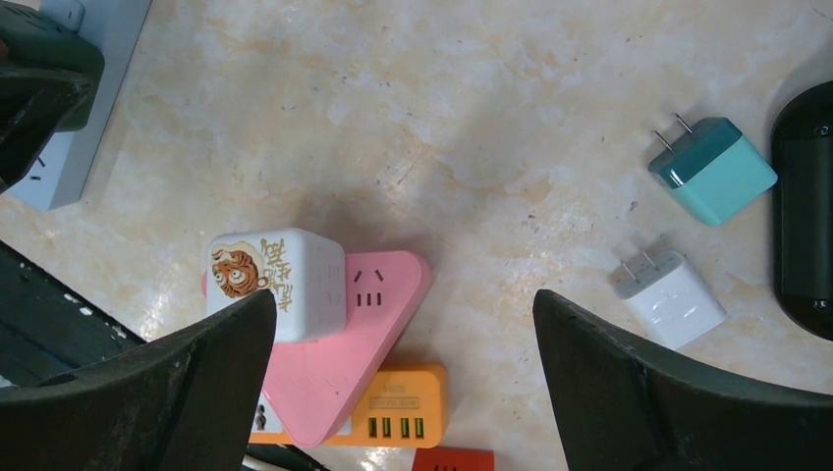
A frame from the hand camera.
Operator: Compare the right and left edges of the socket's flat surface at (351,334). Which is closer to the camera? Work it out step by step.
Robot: Normal (right, down, forward): (-0.18, -0.14, -0.97)
Result: Right
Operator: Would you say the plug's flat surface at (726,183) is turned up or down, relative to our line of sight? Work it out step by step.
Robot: Normal (right, down, forward): (-0.15, 0.29, -0.95)
Result: Down
